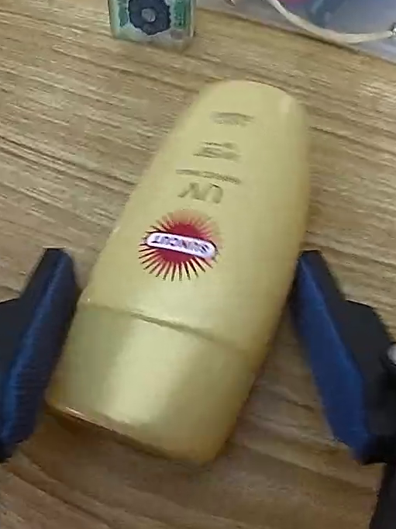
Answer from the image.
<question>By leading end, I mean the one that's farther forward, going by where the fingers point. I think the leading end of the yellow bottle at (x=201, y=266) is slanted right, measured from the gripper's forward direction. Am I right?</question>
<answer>yes</answer>
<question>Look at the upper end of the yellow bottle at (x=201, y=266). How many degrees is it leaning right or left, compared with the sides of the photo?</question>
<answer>right by 21°</answer>
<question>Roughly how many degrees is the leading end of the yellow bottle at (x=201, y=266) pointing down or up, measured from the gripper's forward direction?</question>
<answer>up by 35°</answer>
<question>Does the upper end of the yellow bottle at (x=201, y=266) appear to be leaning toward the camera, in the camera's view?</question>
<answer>no</answer>
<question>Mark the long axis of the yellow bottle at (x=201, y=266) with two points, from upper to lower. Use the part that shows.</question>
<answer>(x=268, y=85) and (x=128, y=442)</answer>
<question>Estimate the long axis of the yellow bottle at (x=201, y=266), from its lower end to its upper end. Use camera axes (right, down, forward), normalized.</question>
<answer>(0.33, -0.85, 0.42)</answer>
